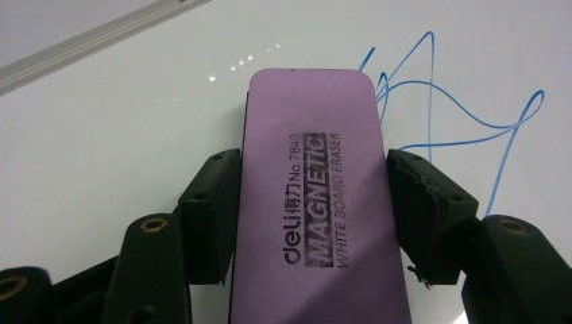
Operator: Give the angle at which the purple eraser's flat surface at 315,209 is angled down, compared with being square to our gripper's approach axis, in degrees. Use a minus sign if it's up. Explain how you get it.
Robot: Normal (right, down, forward): (0.01, -0.43, -0.90)
Fingers: (0.00, -0.30, 0.95)
Result: -43
